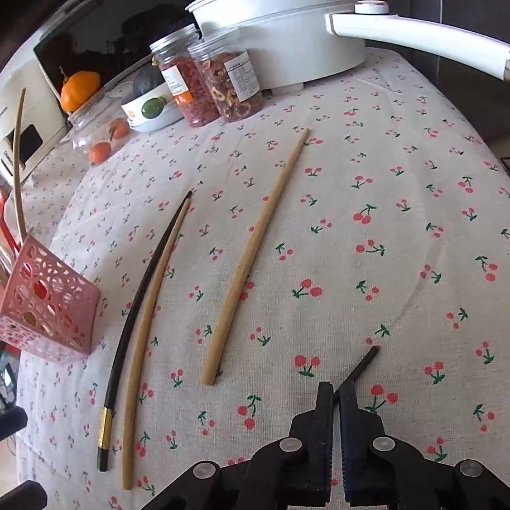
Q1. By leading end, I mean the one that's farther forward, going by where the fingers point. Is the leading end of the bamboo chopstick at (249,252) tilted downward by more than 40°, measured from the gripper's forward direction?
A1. No.

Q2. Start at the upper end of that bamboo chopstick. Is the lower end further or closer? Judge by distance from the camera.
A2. Closer.

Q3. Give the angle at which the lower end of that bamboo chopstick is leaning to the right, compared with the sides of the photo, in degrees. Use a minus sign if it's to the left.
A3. -22

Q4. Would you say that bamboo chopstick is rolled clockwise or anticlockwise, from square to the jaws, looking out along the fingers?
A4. Clockwise.

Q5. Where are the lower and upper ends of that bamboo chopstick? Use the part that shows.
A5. (206,384) and (309,128)

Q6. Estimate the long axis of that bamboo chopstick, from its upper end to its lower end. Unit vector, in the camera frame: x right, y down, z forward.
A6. [-0.32, 0.83, -0.46]

